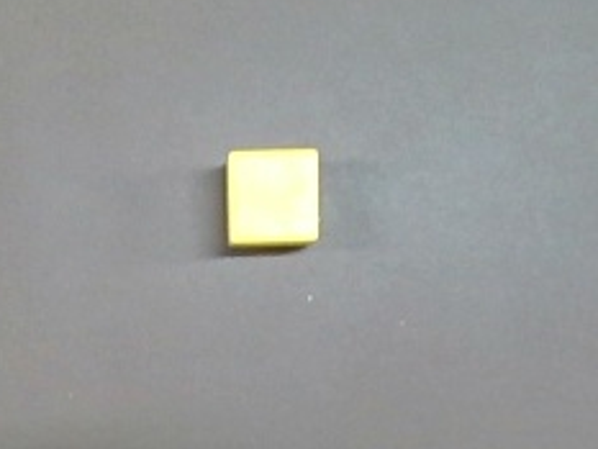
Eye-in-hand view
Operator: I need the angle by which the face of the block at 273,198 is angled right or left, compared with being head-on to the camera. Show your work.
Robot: Normal (right, down, forward): x=0.07, y=-0.06, z=-1.00
Result: 3 degrees right.
